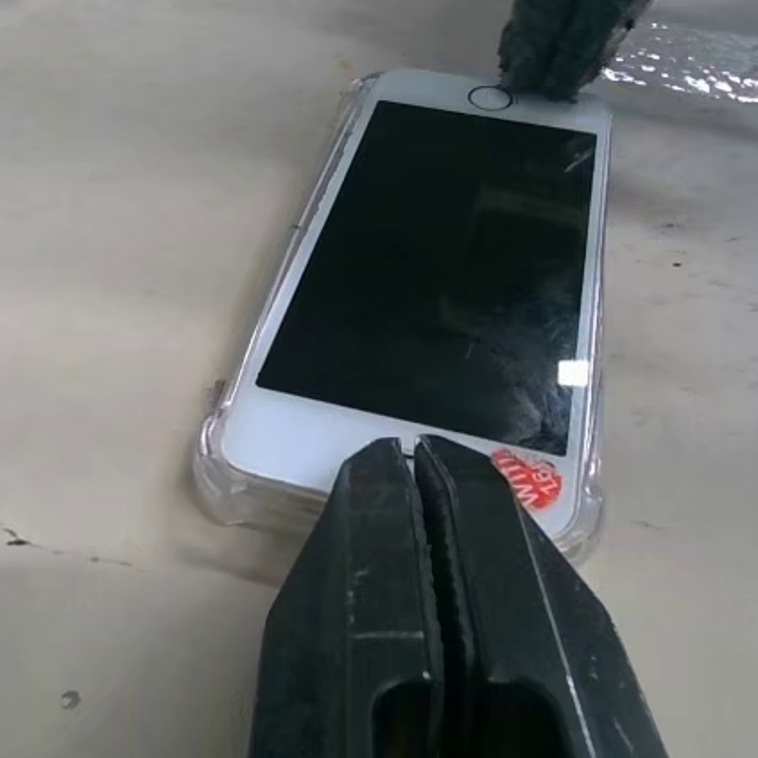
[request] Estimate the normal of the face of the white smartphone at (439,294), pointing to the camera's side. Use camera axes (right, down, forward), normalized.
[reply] (0.08, -0.63, -0.78)
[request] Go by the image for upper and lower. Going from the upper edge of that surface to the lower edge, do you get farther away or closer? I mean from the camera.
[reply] Closer
